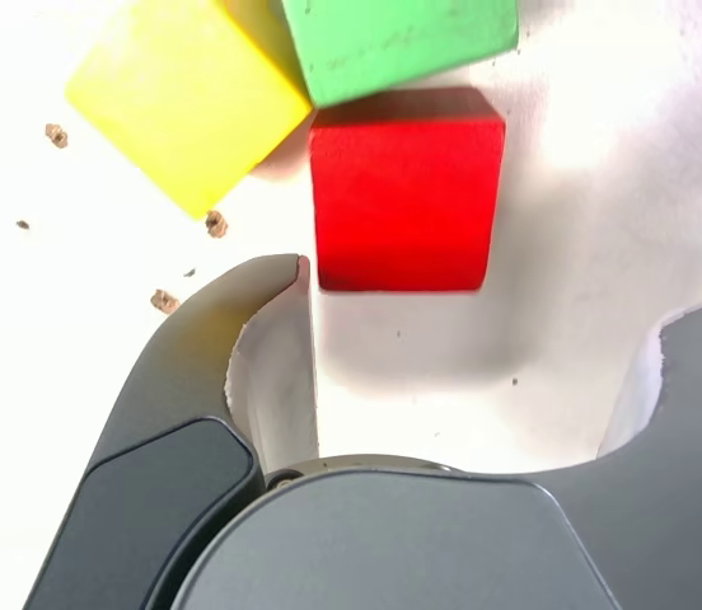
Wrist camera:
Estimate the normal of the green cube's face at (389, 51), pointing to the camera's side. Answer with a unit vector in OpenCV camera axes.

(-0.08, 0.54, -0.84)

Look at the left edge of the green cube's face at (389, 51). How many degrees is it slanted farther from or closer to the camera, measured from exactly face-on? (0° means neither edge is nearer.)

1° farther from the camera

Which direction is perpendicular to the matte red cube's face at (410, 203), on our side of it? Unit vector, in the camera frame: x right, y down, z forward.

(-0.08, 0.50, -0.86)

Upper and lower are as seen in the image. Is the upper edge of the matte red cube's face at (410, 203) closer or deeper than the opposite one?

closer

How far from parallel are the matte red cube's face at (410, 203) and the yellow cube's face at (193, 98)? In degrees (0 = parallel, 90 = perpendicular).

3°

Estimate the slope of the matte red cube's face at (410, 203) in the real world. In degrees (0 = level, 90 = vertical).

3°

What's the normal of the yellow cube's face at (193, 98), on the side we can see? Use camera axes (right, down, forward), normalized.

(-0.05, 0.54, -0.84)

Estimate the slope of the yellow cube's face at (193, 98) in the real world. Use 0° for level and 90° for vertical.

1°

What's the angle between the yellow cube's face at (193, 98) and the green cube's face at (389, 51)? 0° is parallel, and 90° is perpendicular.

2°

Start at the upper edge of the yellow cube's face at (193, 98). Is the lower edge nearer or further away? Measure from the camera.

further away

